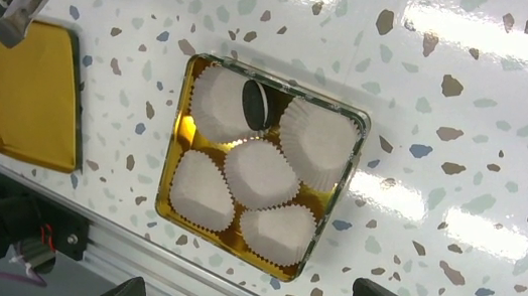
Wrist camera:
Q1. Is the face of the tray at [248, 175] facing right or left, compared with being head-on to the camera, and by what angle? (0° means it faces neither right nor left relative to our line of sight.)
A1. 26 degrees left

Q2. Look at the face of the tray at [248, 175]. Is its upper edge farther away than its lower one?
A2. nope

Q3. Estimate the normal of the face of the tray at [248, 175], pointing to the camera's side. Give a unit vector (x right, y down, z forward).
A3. [-0.39, 0.13, -0.91]

